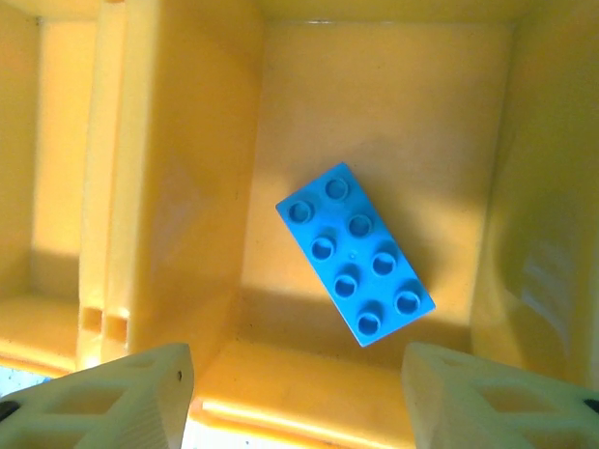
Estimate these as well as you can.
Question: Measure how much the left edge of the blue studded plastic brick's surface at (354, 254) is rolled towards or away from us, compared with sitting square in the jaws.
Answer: Away by 10°

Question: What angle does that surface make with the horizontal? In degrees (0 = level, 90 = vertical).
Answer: 7°

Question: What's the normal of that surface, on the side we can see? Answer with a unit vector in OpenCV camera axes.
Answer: [-0.16, -0.01, -0.99]

